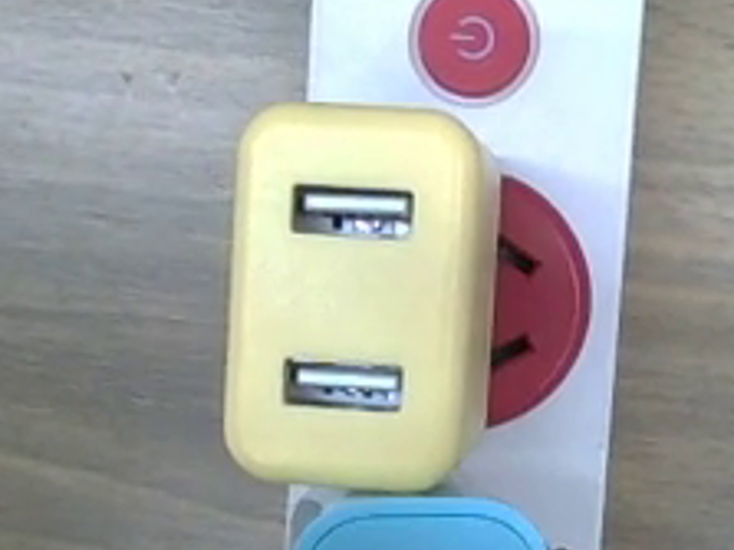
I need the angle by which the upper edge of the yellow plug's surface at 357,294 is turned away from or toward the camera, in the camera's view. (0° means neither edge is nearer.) 1° toward
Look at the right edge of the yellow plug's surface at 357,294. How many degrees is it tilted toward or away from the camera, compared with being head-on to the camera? 8° toward
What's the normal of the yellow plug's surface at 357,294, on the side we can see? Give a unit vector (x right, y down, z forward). [-0.12, 0.00, -0.99]
